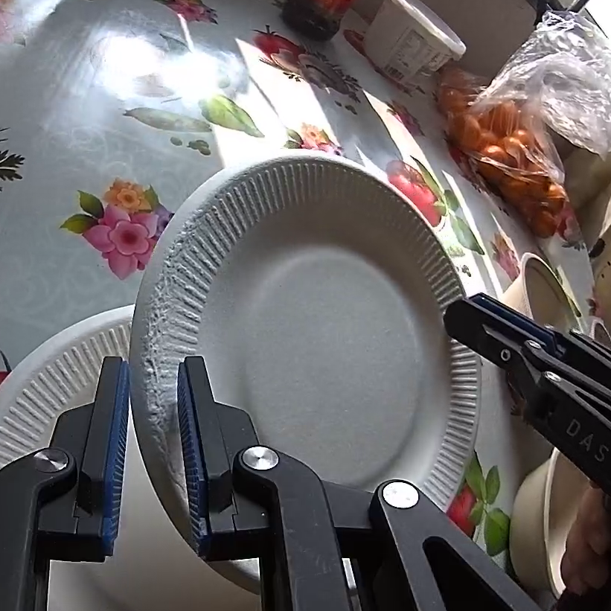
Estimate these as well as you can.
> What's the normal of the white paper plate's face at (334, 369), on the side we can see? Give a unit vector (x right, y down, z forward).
[0.58, -0.29, -0.76]
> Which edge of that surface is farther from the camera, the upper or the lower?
upper
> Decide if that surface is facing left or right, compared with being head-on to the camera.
right
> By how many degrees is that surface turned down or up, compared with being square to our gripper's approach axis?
39 degrees up
